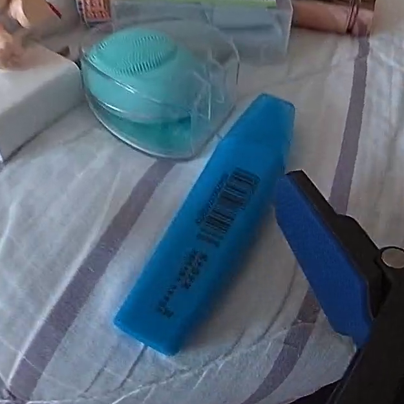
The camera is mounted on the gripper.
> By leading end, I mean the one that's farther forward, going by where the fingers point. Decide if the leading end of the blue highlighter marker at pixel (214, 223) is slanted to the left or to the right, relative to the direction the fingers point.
Right.
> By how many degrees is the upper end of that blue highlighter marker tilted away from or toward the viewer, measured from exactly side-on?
Away by 28 deg.
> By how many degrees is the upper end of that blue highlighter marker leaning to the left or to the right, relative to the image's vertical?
Right by 30 deg.
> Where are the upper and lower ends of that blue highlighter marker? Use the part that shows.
(278, 97) and (139, 341)
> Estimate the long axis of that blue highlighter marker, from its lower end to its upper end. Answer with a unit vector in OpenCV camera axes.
(0.45, -0.78, 0.44)
